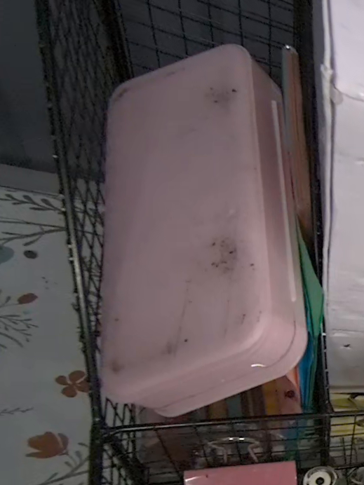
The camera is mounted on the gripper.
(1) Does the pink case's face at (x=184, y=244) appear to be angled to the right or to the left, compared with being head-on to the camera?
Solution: left
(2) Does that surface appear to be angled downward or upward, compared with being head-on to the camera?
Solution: up
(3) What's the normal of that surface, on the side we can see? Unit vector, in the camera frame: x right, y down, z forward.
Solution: x=-0.66, y=-0.50, z=-0.55
